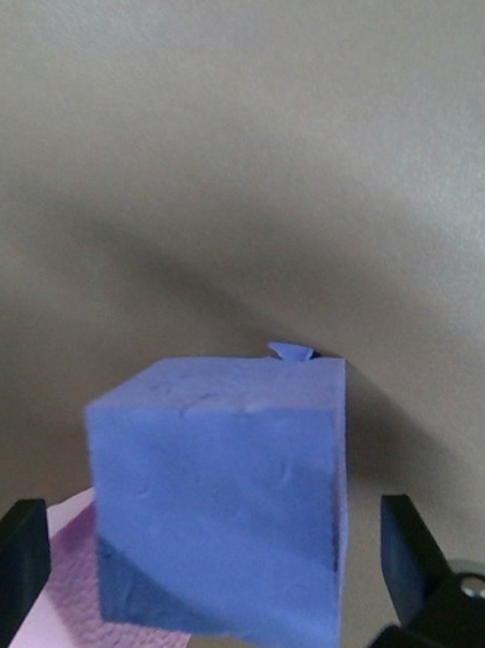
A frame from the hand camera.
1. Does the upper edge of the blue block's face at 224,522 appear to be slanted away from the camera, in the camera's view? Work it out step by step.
Normal (right, down, forward): (-0.23, 0.13, -0.96)
Result: no
